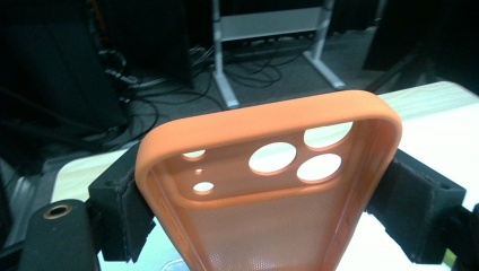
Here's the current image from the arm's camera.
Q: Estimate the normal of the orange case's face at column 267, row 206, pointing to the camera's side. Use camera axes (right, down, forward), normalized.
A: [0.11, 0.58, -0.81]
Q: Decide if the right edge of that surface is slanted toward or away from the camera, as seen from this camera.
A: Away from the camera.
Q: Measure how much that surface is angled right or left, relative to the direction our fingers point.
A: 7 deg right.
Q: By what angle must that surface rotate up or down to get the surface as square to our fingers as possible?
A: Turn it 17 deg up.
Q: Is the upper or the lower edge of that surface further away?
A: The lower edge.
